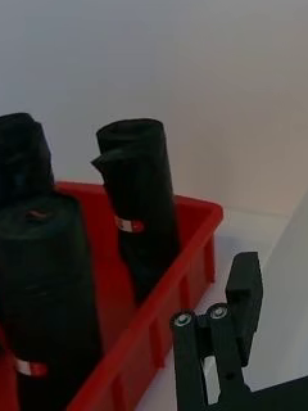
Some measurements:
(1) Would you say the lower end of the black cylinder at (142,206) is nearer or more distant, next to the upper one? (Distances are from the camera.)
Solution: more distant
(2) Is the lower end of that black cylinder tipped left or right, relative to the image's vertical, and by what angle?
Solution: right by 11°
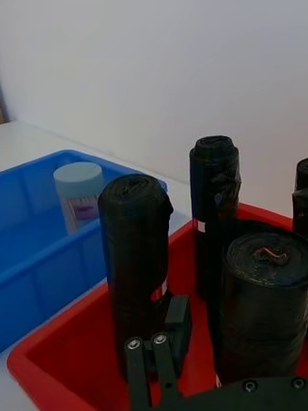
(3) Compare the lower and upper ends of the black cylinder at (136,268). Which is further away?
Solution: the lower end
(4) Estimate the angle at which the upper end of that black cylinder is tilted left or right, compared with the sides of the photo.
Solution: left by 2°
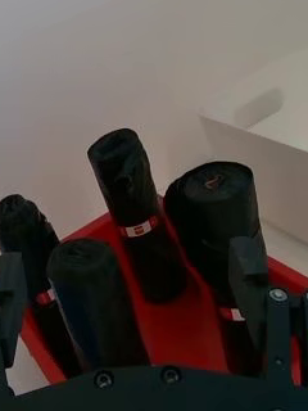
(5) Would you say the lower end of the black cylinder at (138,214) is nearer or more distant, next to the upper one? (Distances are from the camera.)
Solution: more distant
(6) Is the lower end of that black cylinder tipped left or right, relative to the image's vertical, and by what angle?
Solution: right by 22°
